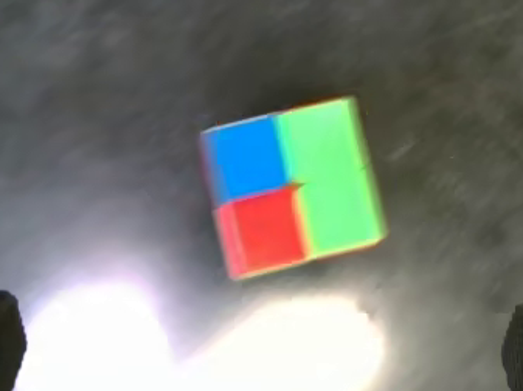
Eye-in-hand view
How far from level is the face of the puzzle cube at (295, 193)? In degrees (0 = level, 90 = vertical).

1°

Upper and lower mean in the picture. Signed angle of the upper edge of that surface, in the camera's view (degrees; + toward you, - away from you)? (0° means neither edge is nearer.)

2

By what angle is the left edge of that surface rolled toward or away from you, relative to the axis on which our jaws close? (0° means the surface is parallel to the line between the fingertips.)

toward me by 1°

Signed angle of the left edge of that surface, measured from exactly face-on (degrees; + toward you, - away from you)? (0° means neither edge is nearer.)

4

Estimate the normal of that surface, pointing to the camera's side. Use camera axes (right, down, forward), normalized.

[0.01, 0.04, -1.00]

